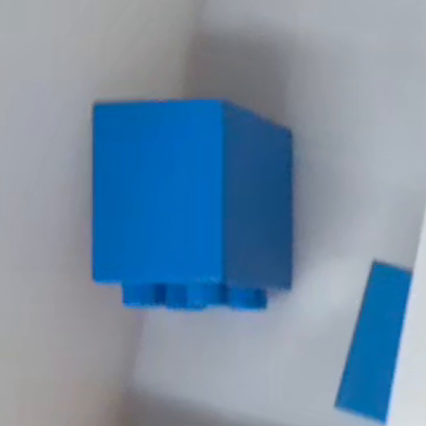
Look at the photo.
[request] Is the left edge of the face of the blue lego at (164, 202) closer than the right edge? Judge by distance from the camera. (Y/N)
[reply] N
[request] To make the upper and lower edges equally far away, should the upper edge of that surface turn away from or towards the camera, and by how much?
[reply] Turn it towards the camera by 9 deg
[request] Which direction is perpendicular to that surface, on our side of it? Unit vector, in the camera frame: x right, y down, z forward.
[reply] x=-0.50, y=-0.12, z=-0.86
